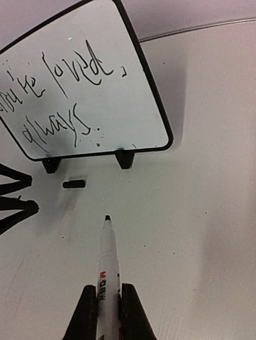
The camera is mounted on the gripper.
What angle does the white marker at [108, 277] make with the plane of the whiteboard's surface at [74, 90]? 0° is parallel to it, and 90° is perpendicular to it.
54 deg

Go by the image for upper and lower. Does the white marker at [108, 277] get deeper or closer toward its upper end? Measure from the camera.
Deeper

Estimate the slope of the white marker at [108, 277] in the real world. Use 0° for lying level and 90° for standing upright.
33 deg

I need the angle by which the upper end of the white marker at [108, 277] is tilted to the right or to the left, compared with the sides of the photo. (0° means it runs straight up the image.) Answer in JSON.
{"direction": "right", "degrees": 1}

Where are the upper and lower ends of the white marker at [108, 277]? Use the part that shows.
[110, 215] and [107, 339]

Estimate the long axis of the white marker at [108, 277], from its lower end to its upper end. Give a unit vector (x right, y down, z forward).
[-0.06, -0.32, 0.94]

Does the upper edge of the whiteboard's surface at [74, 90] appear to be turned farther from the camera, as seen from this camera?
No

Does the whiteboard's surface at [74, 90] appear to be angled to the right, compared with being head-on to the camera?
No

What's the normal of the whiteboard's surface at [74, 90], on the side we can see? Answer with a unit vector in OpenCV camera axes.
[-0.35, 0.68, -0.65]

